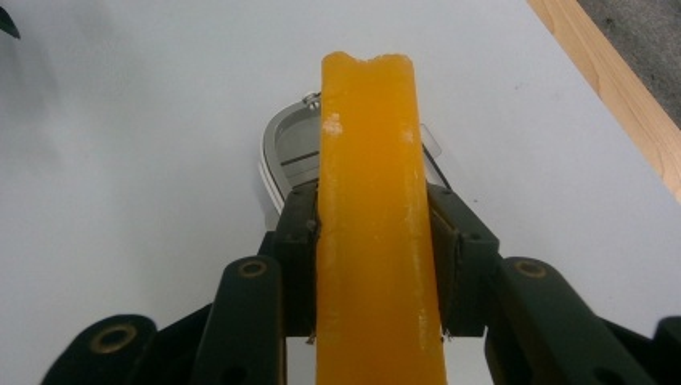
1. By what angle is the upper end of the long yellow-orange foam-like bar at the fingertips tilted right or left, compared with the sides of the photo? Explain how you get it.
Ends: upper column 358, row 51; lower column 387, row 384
Result: Left by 5 degrees
